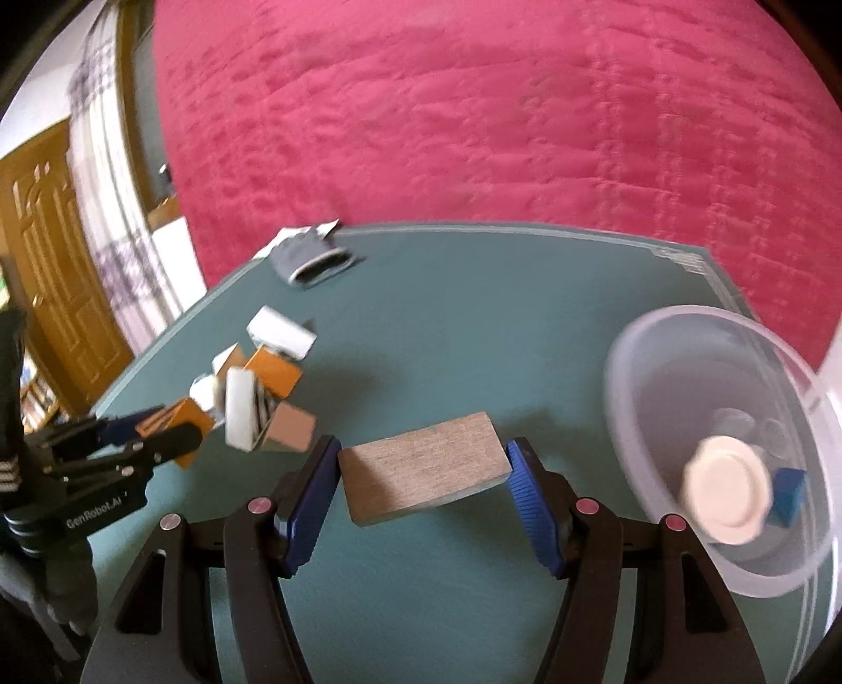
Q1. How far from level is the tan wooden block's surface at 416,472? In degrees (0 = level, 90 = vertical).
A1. 16°.

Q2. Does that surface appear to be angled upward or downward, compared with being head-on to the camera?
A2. Up.

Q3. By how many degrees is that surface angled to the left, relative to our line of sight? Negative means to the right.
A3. 1

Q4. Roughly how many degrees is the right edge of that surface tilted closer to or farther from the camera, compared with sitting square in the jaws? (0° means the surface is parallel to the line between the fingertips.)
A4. Closer by 1°.

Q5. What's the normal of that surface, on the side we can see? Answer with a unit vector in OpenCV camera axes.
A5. x=-0.01, y=-0.62, z=-0.79

